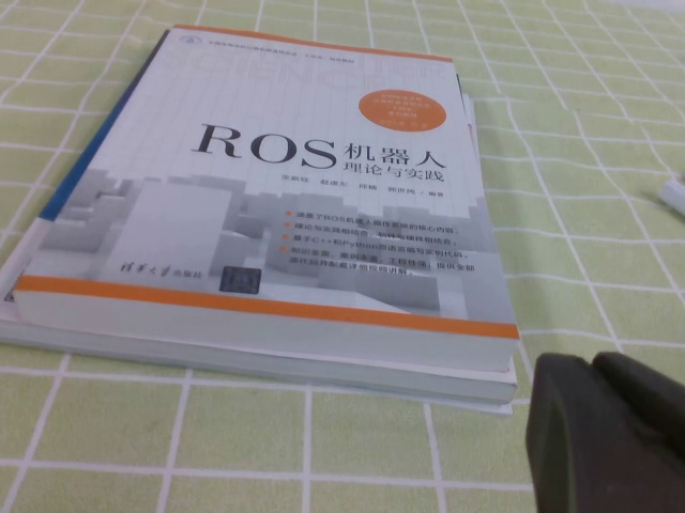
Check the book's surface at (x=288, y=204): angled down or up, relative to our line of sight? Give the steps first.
Normal (right, down, forward): (0.05, -0.76, -0.65)
Result: Up
